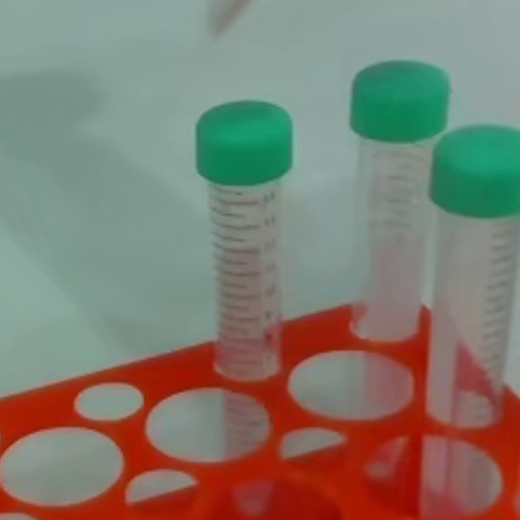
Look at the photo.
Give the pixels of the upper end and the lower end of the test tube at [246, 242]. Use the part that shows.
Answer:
[242, 102] and [250, 379]
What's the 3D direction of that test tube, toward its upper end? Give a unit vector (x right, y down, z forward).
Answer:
x=-0.02, y=-0.80, z=-0.60
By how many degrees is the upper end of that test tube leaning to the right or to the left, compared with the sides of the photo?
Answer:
2 degrees left.
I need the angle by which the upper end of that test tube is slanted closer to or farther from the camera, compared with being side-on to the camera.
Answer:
36 degrees closer.
